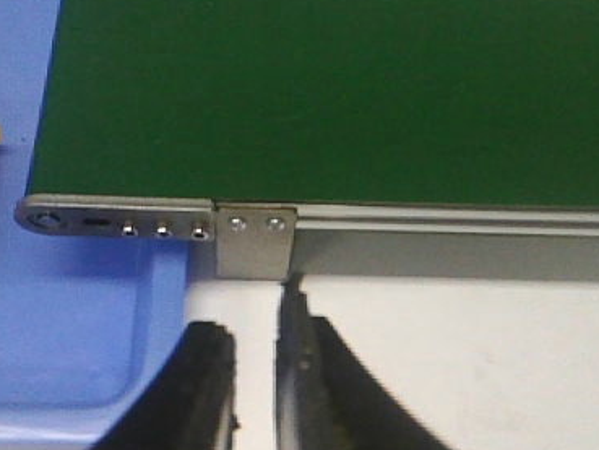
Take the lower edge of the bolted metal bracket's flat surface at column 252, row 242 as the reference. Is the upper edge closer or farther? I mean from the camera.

Closer

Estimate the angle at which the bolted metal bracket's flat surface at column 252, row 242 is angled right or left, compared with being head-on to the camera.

1° right

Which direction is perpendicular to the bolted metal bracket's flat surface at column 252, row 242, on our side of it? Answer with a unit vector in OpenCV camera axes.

x=0.04, y=0.87, z=-0.50

